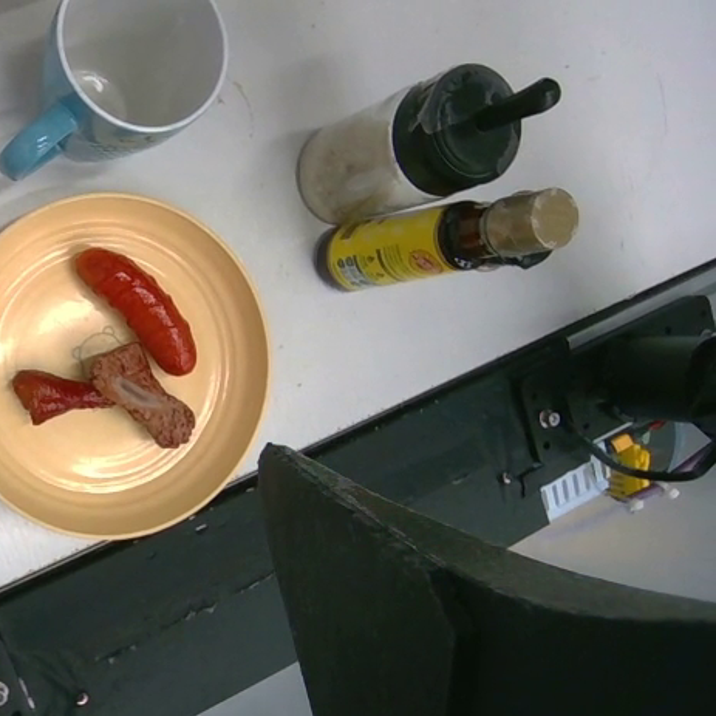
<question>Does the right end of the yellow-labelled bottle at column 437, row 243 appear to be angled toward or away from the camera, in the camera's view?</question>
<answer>toward</answer>
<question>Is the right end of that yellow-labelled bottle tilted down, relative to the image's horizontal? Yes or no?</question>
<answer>no</answer>
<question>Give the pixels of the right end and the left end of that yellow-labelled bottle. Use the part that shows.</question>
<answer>column 578, row 220 and column 316, row 262</answer>
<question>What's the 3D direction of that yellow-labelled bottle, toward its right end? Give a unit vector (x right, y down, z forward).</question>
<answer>(0.68, 0.02, -0.73)</answer>
